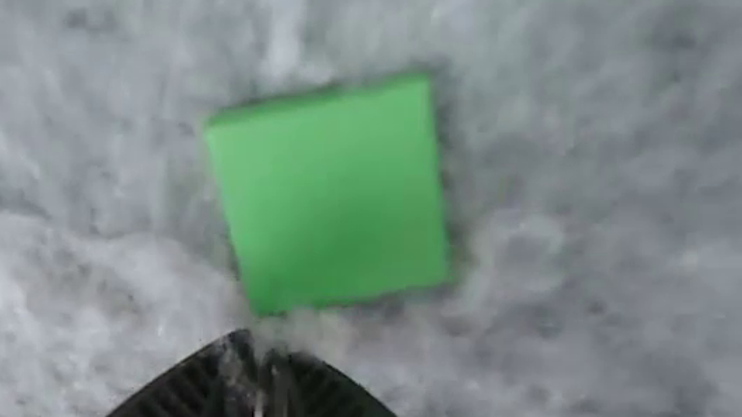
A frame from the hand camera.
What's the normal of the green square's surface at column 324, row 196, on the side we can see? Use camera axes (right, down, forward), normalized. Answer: x=0.05, y=0.39, z=-0.92
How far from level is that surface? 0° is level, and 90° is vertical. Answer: 2°
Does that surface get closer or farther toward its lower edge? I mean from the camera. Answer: farther
